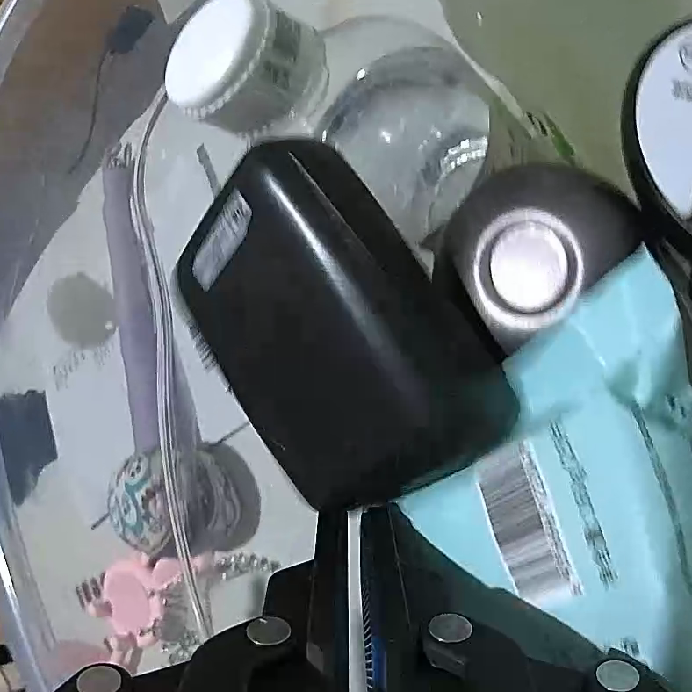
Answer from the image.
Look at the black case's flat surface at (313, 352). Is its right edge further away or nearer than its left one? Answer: nearer
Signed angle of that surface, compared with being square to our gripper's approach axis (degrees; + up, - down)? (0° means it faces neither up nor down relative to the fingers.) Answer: -2
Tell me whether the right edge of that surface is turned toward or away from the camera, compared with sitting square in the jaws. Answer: toward the camera
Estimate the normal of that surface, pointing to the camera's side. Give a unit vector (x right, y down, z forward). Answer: x=-0.60, y=0.17, z=-0.78
